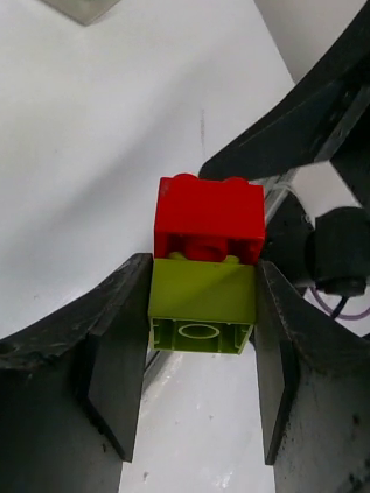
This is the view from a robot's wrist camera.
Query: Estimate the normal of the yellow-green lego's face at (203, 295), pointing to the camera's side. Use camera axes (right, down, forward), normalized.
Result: [0.01, -0.24, -0.97]
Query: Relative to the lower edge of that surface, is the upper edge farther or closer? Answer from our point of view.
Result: Farther.
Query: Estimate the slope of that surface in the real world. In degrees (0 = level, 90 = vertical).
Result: 42 degrees.
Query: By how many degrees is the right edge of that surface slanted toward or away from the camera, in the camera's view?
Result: 3 degrees away from the camera.
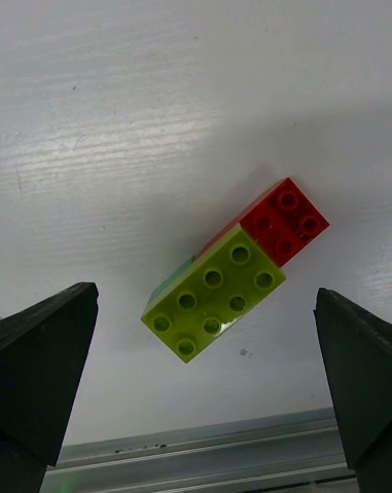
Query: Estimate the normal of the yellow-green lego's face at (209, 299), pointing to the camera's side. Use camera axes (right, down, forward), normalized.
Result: [-0.02, 0.27, -0.96]
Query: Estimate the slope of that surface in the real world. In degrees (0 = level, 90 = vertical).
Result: 3 degrees.
